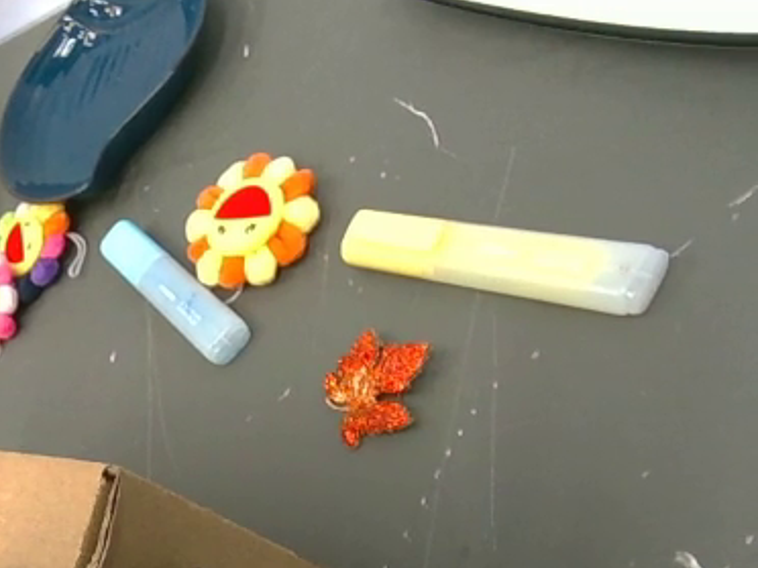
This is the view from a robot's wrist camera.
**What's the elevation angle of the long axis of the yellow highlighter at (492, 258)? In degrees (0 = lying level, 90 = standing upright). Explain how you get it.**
Ends: right (660, 287); left (344, 233)
Axis, left to right (right, down, forward): (0.83, 0.21, -0.52)
Up: (-0.40, -0.50, -0.76)
Result: 3 degrees

